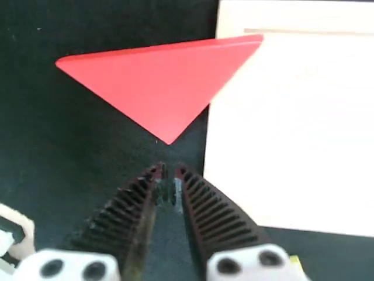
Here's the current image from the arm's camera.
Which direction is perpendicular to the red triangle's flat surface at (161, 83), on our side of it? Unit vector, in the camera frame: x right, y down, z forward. [-0.09, 0.55, -0.83]
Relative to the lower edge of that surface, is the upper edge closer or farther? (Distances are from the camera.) closer
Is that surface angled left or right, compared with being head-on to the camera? left
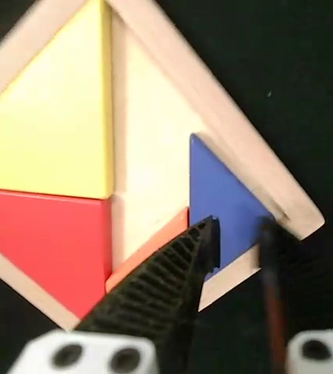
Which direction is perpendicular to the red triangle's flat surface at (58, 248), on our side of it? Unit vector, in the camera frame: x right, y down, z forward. [-0.20, 0.35, -0.92]
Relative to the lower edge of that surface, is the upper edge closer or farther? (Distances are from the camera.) closer
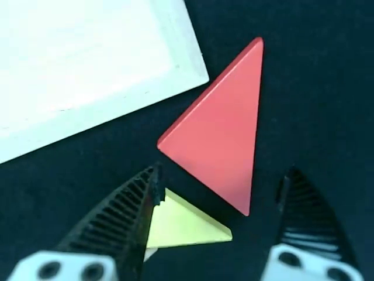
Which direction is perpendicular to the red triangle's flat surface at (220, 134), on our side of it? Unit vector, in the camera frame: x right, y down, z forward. [0.08, 0.46, -0.88]
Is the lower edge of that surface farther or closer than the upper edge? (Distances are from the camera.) farther
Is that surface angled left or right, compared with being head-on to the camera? right
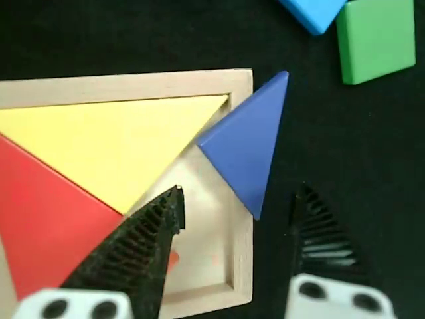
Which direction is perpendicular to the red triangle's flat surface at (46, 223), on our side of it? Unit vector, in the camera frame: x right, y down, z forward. [0.24, 0.28, -0.93]
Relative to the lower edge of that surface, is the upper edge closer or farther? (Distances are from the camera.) closer
